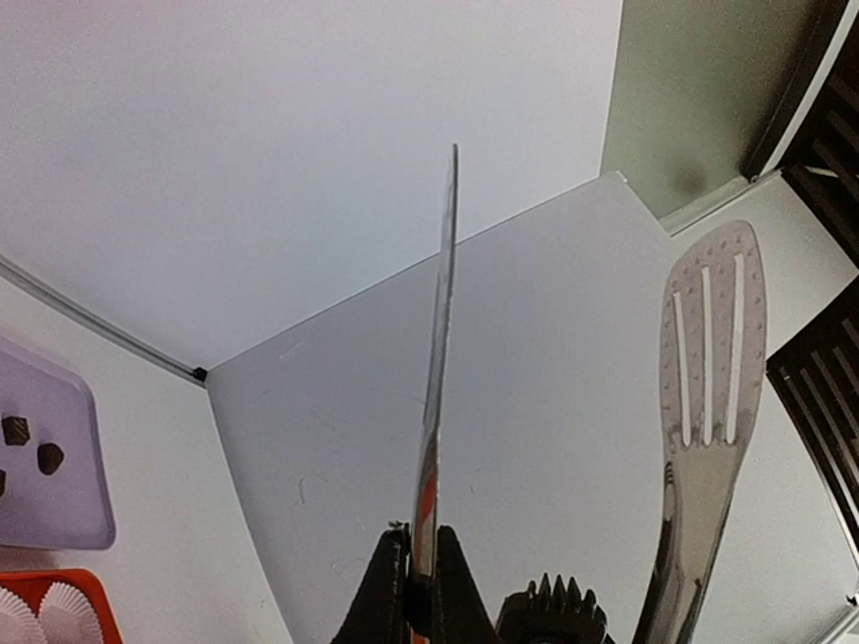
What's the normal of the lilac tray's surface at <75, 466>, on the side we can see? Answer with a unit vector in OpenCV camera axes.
x=0.89, y=-0.45, z=0.05
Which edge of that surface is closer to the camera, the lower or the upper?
lower
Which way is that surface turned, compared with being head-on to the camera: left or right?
right
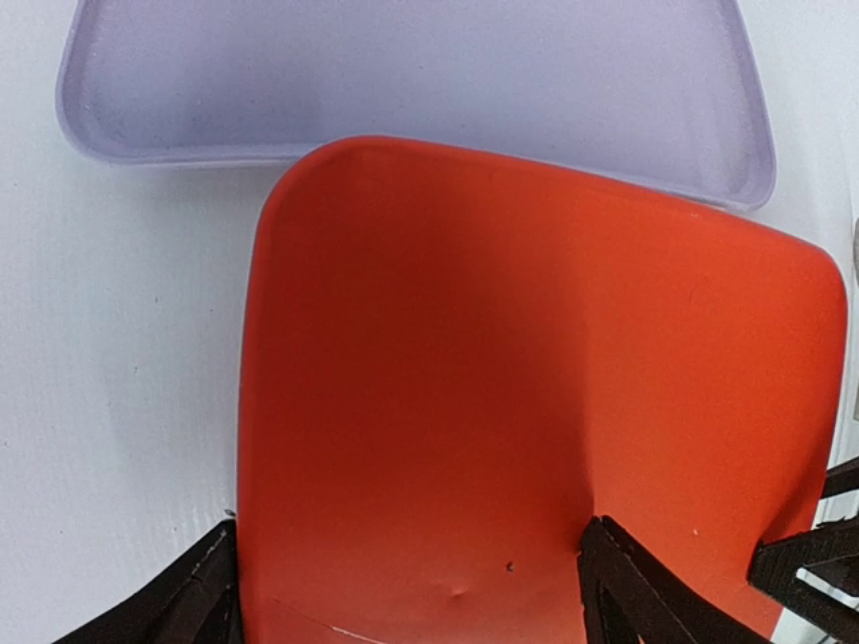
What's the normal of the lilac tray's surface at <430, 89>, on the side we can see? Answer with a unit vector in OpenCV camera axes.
x=0.25, y=0.05, z=-0.97
